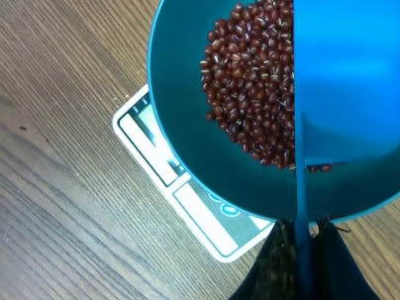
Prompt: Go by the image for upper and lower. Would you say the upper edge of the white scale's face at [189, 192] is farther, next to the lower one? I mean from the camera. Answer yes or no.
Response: no

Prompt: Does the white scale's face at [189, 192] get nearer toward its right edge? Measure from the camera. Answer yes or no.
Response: yes

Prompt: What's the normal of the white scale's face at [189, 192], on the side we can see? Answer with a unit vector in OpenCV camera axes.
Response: x=-0.44, y=0.16, z=-0.88

